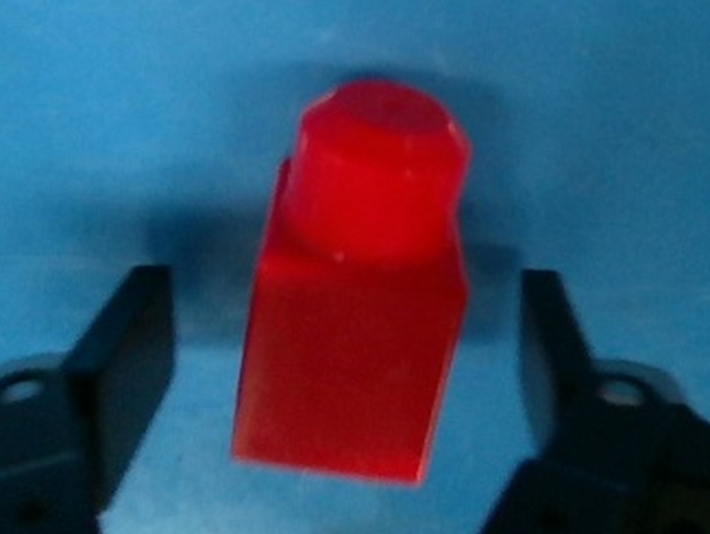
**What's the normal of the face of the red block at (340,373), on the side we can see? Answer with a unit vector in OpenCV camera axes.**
x=-0.05, y=0.54, z=-0.84

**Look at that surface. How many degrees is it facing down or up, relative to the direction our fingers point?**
12° down

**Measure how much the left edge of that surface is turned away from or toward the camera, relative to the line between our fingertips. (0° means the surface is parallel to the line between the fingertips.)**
0°

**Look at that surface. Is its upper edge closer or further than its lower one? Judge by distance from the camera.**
closer

